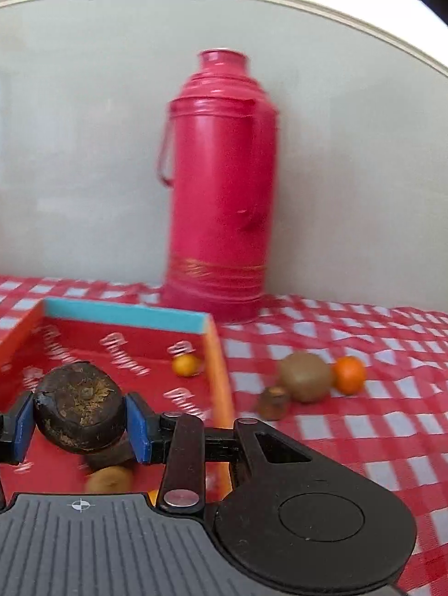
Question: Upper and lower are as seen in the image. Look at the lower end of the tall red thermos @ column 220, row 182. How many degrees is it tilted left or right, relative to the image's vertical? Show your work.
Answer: Ends: lower column 204, row 318; upper column 221, row 48
Result: Left by 4°

